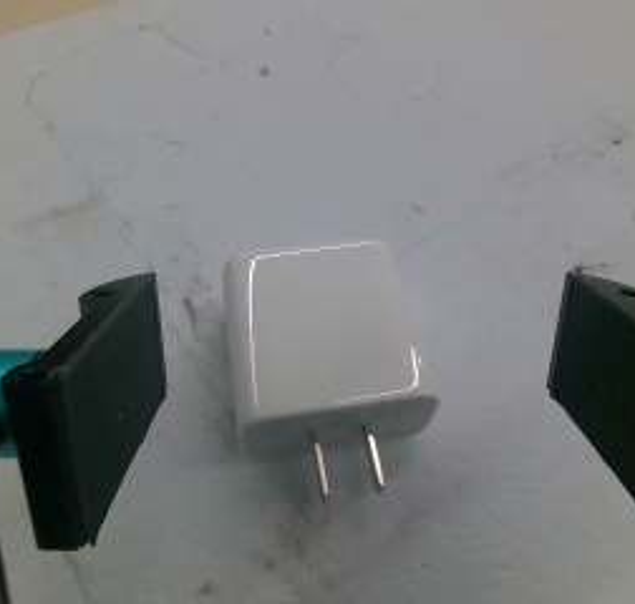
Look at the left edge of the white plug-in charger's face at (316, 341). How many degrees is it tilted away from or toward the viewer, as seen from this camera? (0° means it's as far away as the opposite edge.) Toward by 3 degrees.
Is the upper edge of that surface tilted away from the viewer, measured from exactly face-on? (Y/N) Y
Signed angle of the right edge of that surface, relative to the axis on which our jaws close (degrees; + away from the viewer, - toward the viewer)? 2
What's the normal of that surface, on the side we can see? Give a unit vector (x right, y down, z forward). x=0.04, y=-0.56, z=-0.83
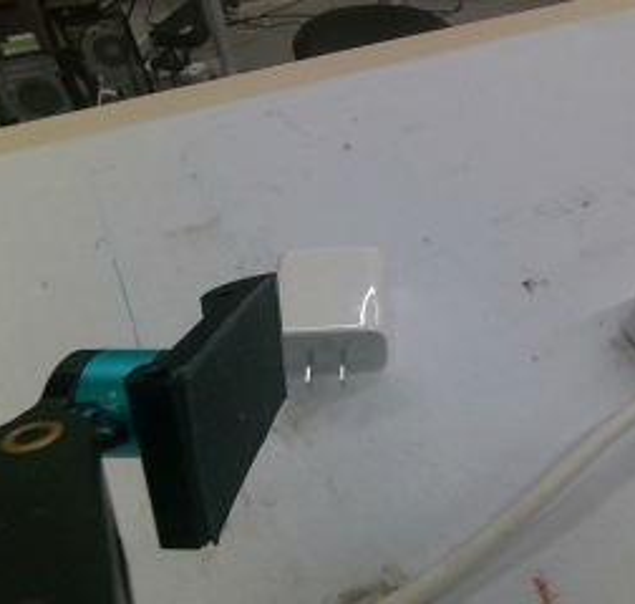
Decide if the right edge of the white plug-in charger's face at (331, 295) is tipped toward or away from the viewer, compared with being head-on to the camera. Toward.
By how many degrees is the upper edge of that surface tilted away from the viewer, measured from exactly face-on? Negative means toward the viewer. 43
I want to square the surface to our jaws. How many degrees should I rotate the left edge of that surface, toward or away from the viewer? Turn it away from the viewer by 1 degree.
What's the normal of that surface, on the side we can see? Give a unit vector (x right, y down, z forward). x=-0.13, y=-0.67, z=-0.73
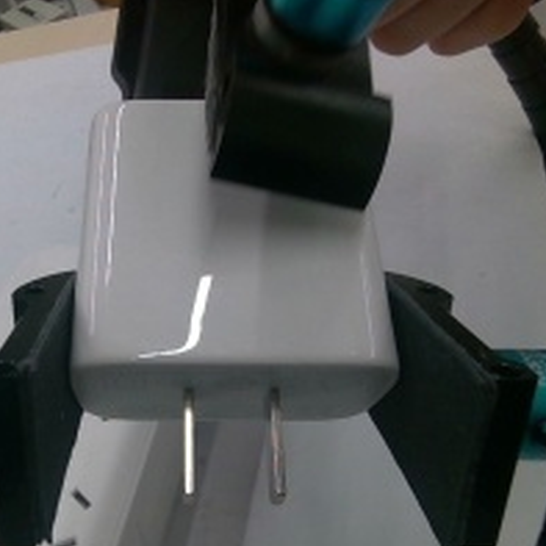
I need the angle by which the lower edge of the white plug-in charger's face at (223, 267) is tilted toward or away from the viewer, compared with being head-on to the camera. Toward by 30 degrees.
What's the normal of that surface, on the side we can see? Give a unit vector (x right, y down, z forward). x=0.14, y=-0.49, z=-0.86
